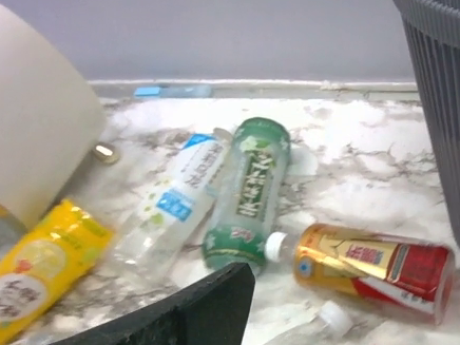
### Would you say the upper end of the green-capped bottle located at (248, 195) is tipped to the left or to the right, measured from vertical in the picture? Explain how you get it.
Ends: upper (271, 120); lower (225, 271)
Result: To the right

